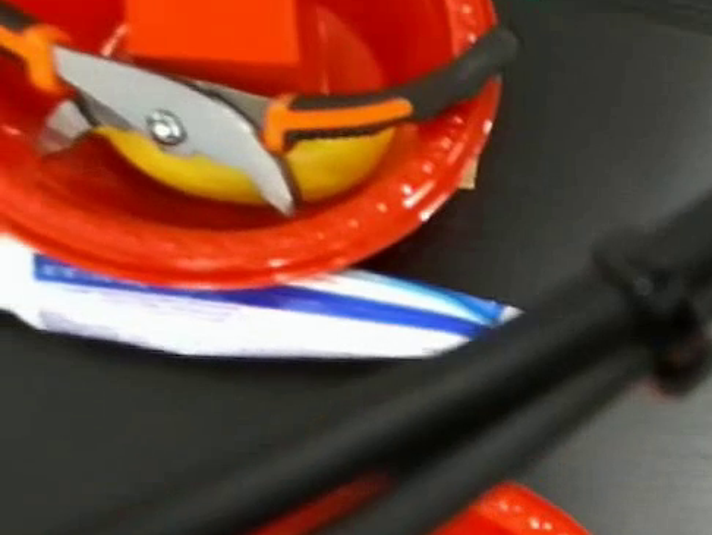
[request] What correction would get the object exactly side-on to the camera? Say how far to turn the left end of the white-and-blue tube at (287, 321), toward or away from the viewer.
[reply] turn it 19° toward the viewer
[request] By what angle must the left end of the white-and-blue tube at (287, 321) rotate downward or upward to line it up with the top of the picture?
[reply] turn it 1° down
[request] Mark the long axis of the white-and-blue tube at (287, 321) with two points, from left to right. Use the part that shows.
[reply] (0, 315) and (519, 325)
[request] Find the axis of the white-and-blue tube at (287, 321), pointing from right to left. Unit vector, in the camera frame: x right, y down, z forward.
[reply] x=-0.96, y=0.02, z=0.27
